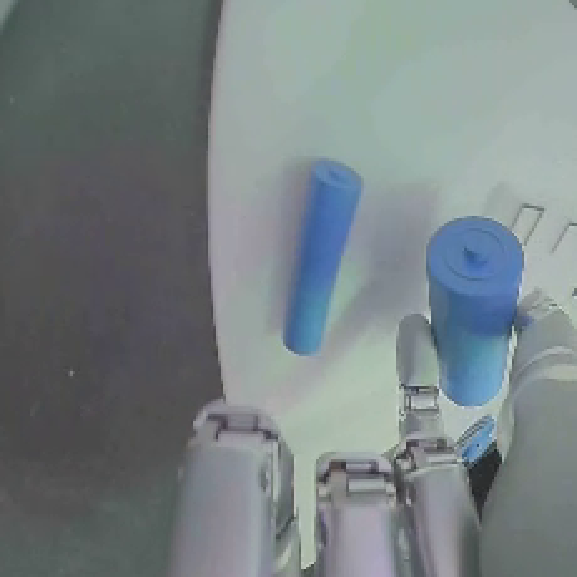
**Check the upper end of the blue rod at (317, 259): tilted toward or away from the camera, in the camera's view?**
toward the camera

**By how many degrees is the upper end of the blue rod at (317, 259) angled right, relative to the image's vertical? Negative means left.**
12

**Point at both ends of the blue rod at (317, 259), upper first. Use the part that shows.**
(341, 164) and (299, 355)

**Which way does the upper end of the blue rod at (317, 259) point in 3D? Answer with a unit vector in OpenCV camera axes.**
[0.15, -0.81, -0.57]

